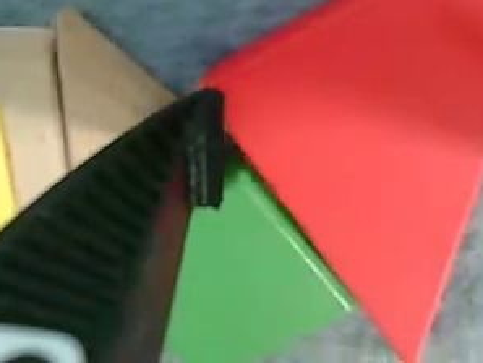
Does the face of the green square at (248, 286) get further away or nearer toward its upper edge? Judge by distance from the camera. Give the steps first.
Normal (right, down, forward): (-0.08, 0.60, -0.80)
Result: nearer

